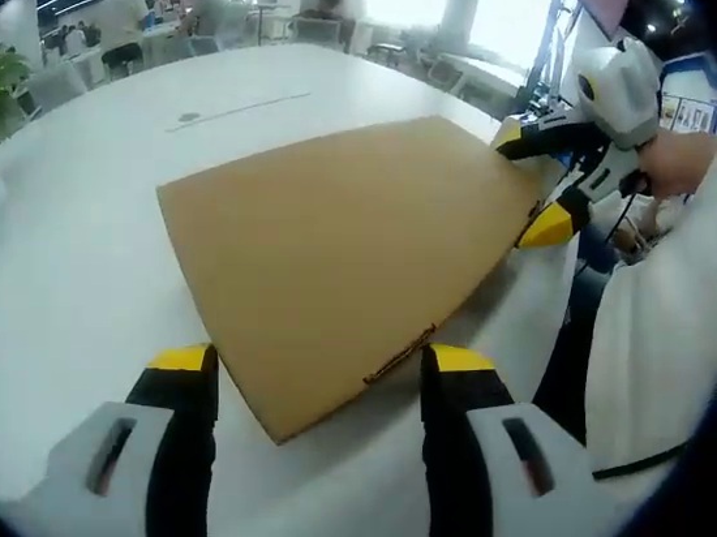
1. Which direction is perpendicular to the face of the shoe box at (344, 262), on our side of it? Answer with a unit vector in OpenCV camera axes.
[0.25, -0.52, -0.82]
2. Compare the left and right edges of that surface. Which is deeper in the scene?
right
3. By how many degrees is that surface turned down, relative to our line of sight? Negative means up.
-33
